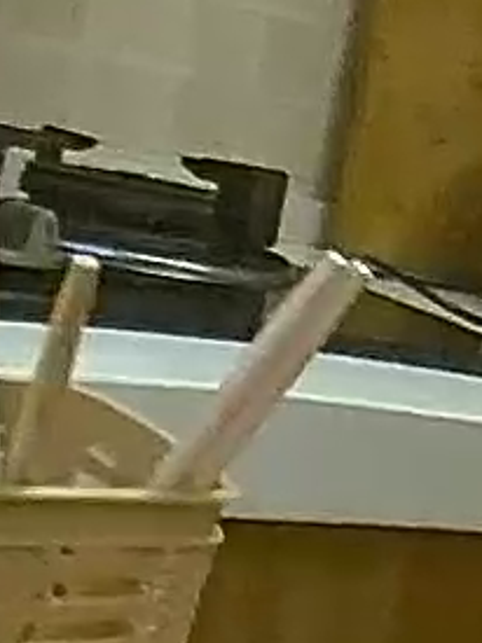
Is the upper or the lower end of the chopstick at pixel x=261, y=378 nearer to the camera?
The upper end
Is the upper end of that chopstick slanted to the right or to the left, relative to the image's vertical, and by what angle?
36 degrees to the right
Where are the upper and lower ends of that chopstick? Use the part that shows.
x=351, y=255 and x=171, y=503
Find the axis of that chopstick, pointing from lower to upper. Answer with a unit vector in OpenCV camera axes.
(0.54, -0.78, -0.32)
